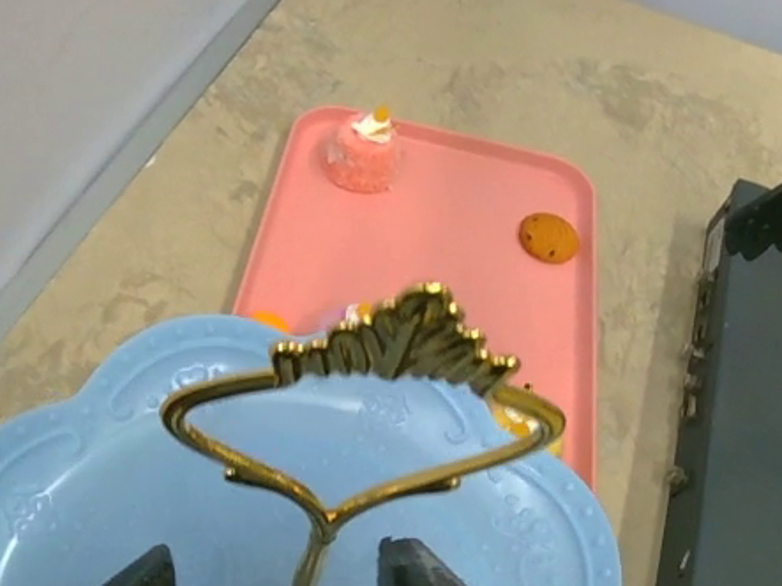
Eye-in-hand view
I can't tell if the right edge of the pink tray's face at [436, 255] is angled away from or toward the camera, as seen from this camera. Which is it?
Away from the camera.
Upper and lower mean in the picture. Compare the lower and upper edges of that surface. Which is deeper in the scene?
The upper edge.
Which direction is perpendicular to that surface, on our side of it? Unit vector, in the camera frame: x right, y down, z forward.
(0.18, -0.63, -0.75)
